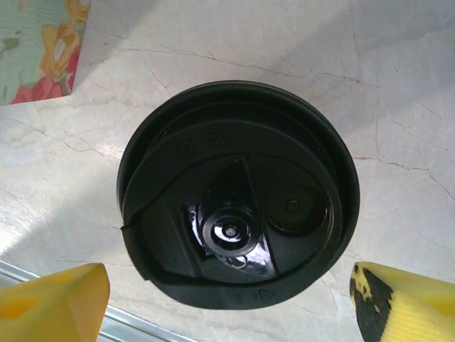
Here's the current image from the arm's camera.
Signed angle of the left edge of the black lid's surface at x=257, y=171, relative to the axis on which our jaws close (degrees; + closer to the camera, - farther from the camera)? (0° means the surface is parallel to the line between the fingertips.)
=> -5
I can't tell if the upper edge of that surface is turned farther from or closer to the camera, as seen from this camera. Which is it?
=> Closer
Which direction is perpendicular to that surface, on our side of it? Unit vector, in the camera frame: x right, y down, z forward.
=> (-0.08, 0.31, -0.95)
